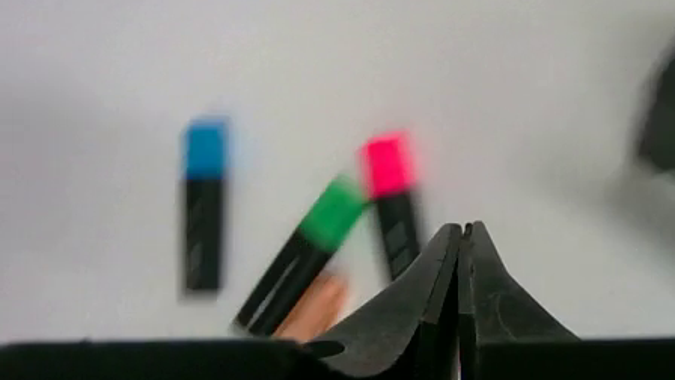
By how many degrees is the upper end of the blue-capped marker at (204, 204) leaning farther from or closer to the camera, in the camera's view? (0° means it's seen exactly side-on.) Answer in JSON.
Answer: {"direction": "farther", "degrees": 4}
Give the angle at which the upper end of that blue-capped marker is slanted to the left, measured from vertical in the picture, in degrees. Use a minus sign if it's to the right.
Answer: -2
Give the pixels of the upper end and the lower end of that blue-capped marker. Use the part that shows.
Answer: (208, 119) and (201, 292)
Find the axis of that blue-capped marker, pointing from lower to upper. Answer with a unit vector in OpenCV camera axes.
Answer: (0.00, -1.00, 0.10)
